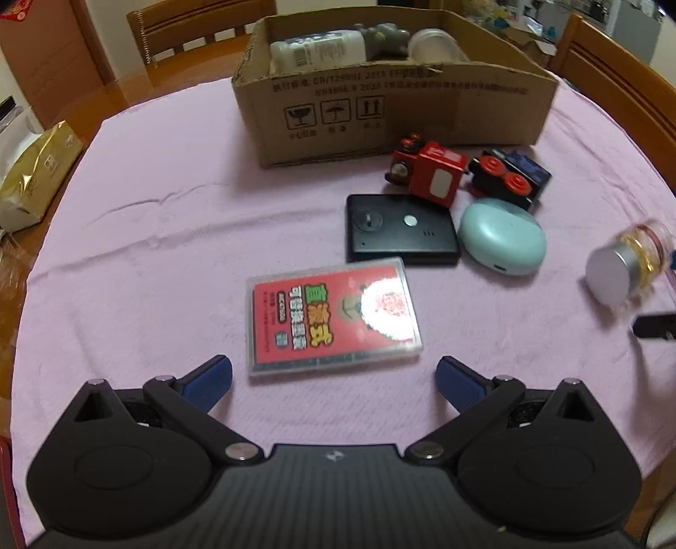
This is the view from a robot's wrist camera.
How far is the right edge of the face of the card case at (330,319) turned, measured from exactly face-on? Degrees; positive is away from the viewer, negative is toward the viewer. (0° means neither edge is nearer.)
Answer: -5
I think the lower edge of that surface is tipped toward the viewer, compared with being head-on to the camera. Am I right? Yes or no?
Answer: Yes.
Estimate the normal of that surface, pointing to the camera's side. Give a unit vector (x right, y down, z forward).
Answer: x=-0.05, y=-0.49, z=-0.87
